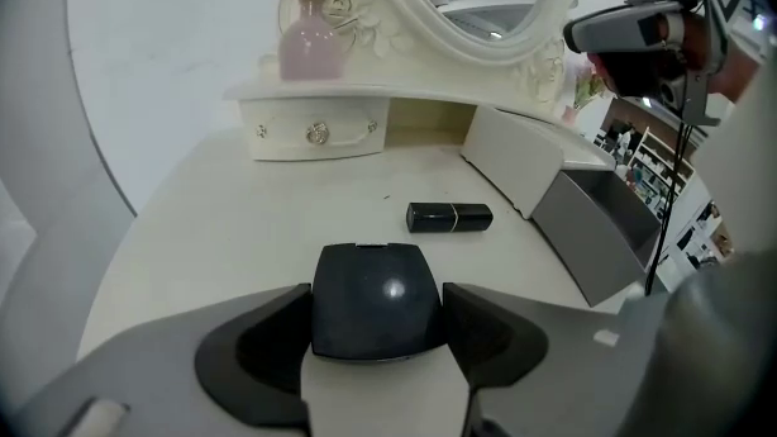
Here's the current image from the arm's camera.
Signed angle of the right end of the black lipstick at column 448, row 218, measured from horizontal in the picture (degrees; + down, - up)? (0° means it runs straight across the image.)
1
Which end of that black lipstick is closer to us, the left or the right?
the left end
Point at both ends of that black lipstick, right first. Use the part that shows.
column 492, row 218 and column 406, row 216
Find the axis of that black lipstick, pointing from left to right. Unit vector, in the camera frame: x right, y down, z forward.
[0.99, 0.04, 0.15]
